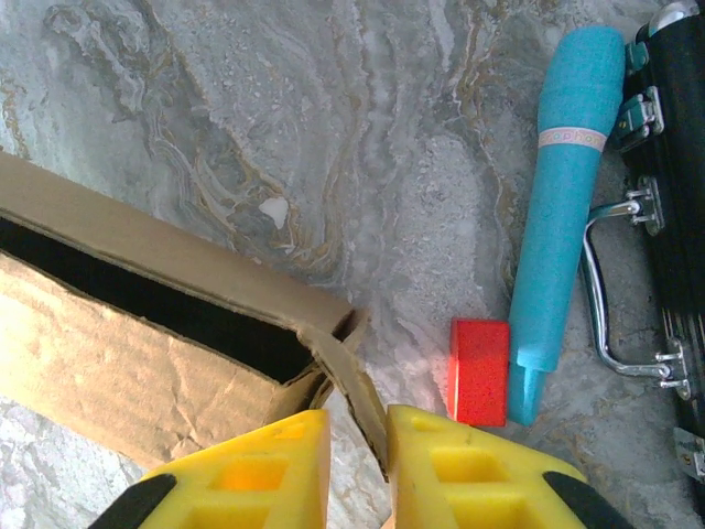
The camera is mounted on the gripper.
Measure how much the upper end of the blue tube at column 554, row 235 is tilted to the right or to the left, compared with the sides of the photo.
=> to the right by 10°
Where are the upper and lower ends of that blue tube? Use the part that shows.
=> column 590, row 27 and column 521, row 423
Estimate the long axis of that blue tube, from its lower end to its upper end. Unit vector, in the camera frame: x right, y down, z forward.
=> x=0.17, y=-0.99, z=-0.02
